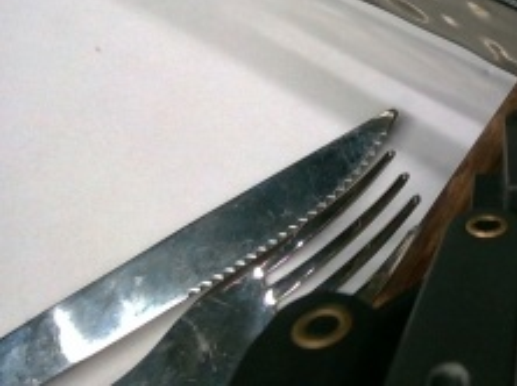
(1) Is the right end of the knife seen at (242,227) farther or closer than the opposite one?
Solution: Closer
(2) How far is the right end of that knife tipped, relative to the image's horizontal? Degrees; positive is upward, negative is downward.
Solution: 32
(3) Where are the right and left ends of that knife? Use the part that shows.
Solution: (404,126) and (0,379)
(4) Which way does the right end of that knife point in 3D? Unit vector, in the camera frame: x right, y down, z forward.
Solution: (0.81, -0.52, -0.28)
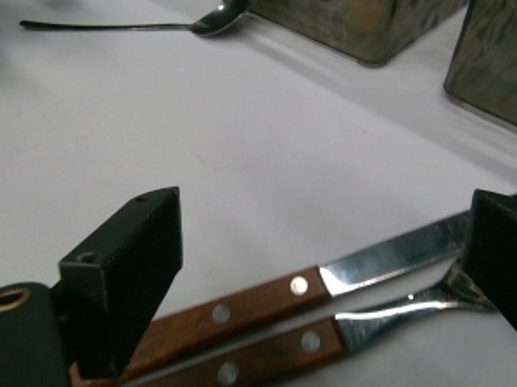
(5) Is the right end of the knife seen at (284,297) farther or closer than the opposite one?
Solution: Farther
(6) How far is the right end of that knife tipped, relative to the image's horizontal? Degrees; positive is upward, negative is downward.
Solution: 21
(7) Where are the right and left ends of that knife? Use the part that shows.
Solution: (474,223) and (72,379)
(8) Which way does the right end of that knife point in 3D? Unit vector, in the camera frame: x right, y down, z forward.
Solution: (0.94, -0.29, 0.18)
